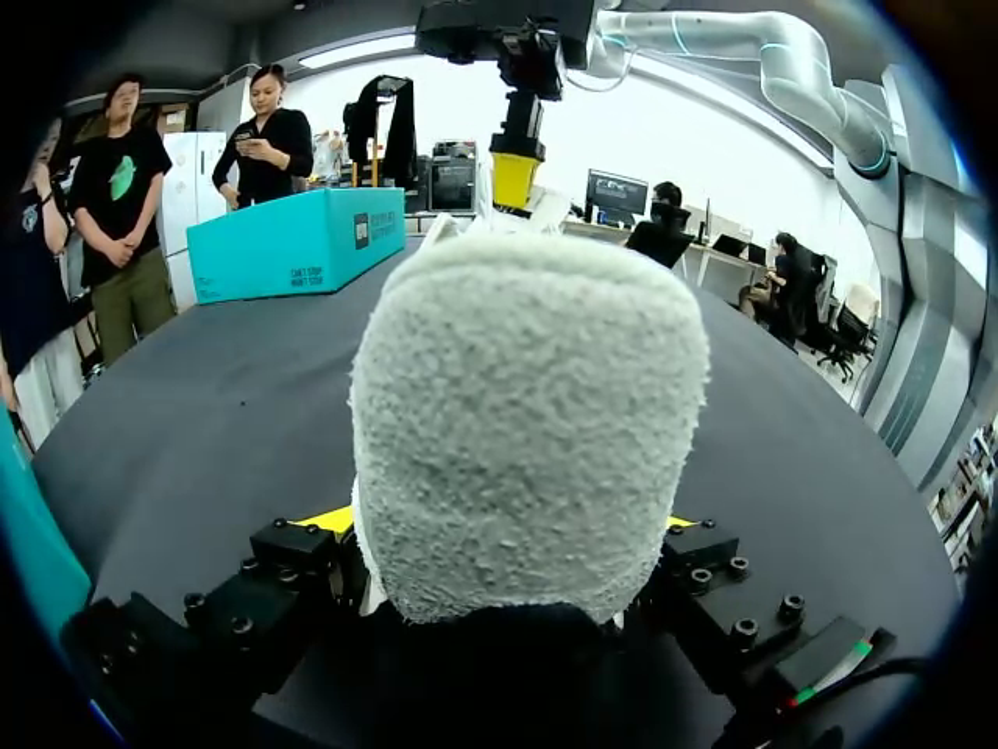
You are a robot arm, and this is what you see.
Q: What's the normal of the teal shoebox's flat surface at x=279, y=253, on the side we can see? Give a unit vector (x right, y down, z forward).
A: (-0.01, 0.52, -0.86)
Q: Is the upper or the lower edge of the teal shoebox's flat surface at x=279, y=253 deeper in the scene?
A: the lower edge
